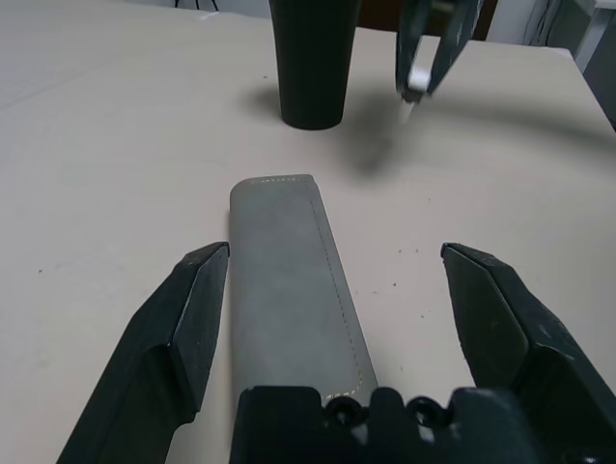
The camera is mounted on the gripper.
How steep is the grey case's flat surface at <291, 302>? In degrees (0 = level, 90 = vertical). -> 2 degrees
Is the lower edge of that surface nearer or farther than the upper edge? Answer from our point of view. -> nearer
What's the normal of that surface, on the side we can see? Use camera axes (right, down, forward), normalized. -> (0.05, -0.73, -0.68)
